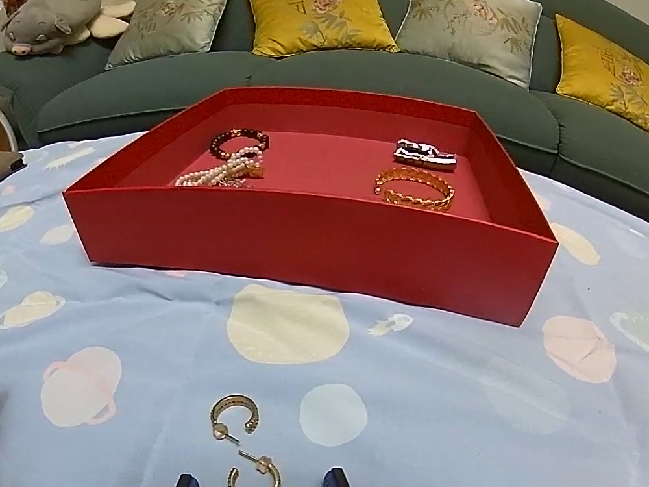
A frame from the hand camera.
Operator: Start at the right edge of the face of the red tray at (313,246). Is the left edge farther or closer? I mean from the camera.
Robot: Farther
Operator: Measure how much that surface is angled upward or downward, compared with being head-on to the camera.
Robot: 34 deg downward
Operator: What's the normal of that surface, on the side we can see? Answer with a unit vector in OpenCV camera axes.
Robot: x=-0.19, y=0.55, z=-0.82
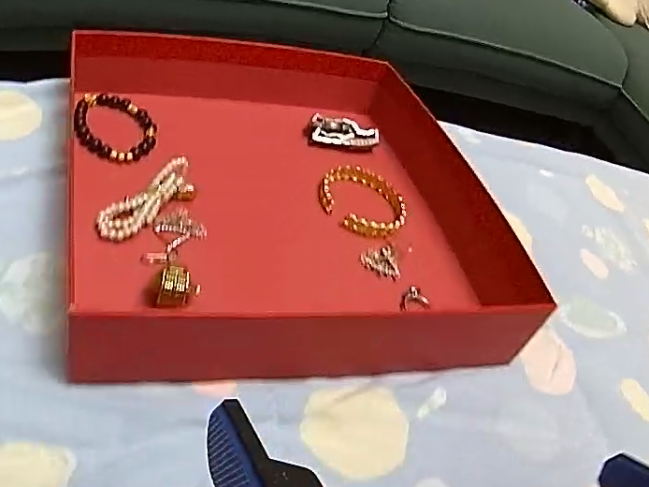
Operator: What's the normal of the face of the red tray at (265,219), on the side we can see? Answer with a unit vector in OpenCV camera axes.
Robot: x=0.33, y=-0.70, z=-0.63
